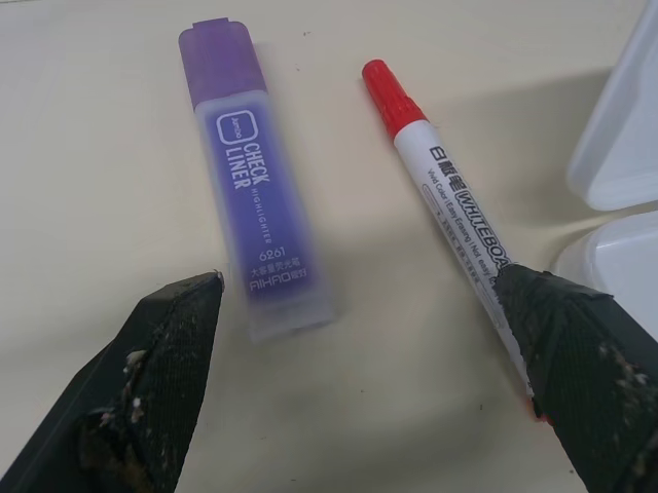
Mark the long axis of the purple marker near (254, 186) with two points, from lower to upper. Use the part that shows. (296, 331) and (208, 21)
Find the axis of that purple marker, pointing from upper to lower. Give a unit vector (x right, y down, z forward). (0.30, 0.89, -0.33)
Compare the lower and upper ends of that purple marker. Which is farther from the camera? The upper end
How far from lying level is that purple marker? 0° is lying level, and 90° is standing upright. 3 degrees
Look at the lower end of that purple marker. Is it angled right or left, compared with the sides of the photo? Right
